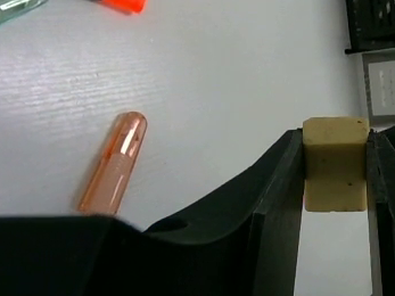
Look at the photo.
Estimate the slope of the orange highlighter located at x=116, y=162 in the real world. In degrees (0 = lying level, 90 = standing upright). 3°
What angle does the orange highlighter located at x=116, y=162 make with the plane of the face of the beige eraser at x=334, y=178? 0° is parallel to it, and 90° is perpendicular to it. 54°
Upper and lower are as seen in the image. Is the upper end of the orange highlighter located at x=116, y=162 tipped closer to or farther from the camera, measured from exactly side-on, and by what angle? 12° farther from the camera
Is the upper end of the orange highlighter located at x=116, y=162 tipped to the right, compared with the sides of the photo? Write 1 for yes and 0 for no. 1
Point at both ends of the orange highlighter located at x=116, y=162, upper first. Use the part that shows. x=137, y=112 and x=94, y=215
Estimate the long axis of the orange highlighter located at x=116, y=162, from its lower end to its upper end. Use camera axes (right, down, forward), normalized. x=0.27, y=-0.92, z=0.28
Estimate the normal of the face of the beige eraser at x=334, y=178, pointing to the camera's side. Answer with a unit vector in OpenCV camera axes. x=-0.15, y=0.60, z=-0.79
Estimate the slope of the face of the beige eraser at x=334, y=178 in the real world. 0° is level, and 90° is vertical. 57°
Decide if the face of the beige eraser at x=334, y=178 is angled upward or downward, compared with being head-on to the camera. downward
